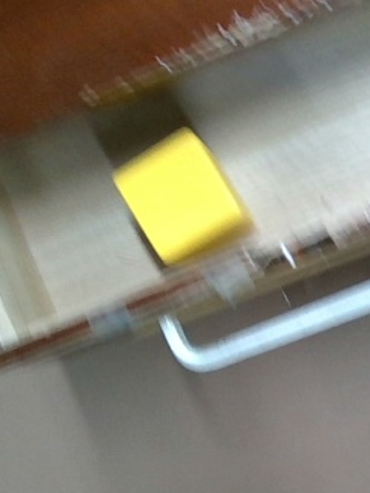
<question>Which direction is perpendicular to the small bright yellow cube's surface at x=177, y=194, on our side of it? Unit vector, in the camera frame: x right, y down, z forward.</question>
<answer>[-0.28, -0.12, -0.95]</answer>
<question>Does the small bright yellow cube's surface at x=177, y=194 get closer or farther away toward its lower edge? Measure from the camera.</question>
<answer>closer</answer>
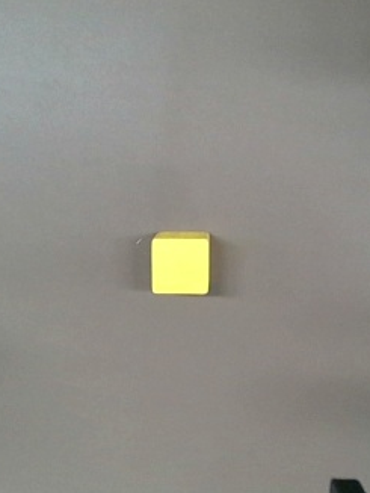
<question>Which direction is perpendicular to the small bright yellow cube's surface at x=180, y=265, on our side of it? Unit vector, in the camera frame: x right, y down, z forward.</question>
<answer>[-0.05, 0.12, -0.99]</answer>
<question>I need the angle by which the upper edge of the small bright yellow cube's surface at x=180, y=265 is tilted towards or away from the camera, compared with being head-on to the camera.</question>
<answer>9° towards the camera</answer>
